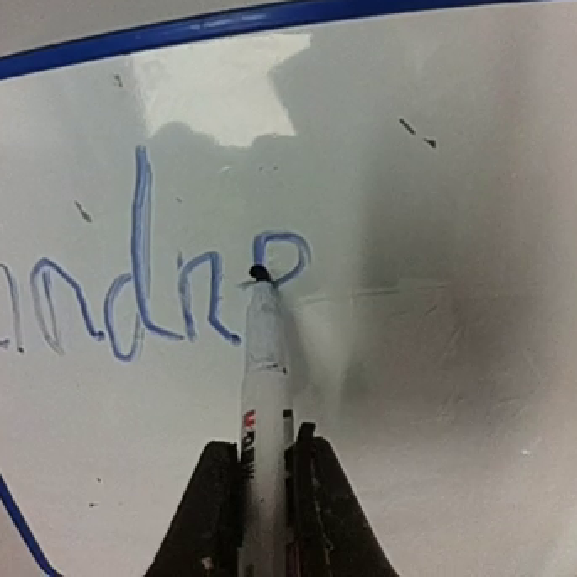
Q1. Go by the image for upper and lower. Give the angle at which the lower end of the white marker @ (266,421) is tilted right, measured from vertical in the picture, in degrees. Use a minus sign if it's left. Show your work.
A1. Ends: lower (262,576); upper (268,266)
Result: -1

